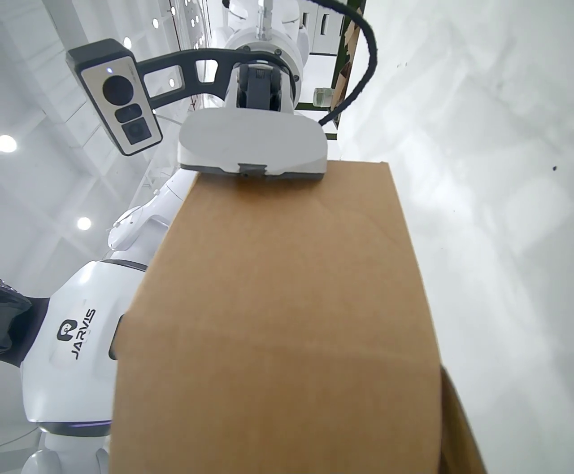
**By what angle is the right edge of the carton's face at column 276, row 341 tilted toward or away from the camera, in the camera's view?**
1 deg away.

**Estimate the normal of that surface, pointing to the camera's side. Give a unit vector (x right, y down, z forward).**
[0.06, -0.54, -0.84]

